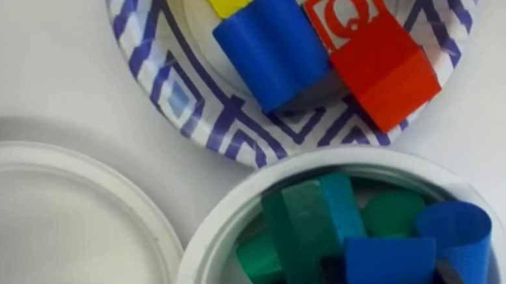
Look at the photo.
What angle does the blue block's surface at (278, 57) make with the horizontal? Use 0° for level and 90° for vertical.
2 degrees.
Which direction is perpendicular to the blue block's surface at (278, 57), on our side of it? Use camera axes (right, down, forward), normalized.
(0.04, 0.10, -0.99)
